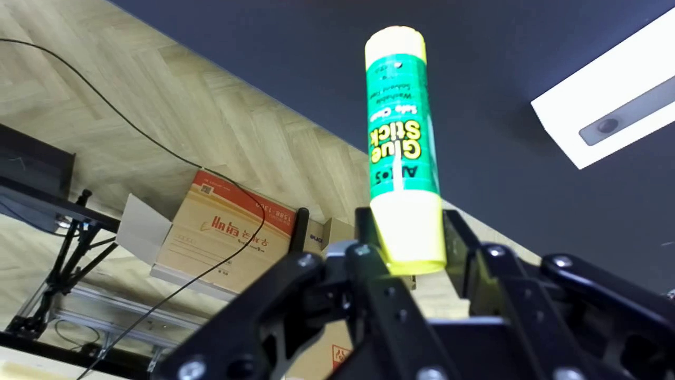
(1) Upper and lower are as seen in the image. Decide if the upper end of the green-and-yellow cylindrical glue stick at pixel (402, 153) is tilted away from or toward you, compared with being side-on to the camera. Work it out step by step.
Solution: Ends: upper (391, 26); lower (412, 274)
Axis, lower to upper (right, down, forward): (-0.02, -0.94, 0.34)
Result: Away from me.
